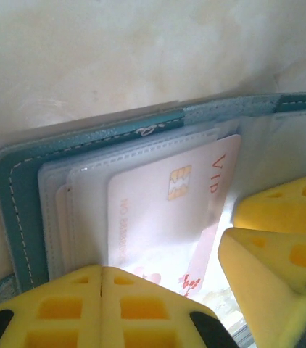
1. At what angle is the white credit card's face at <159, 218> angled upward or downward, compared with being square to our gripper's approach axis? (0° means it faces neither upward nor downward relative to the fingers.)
down by 4°
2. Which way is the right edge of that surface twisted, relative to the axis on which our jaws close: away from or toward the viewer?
away
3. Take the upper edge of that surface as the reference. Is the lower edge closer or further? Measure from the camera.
further
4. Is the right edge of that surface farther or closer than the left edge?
farther
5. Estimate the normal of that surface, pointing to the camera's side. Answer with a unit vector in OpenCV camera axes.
x=0.63, y=0.43, z=-0.64
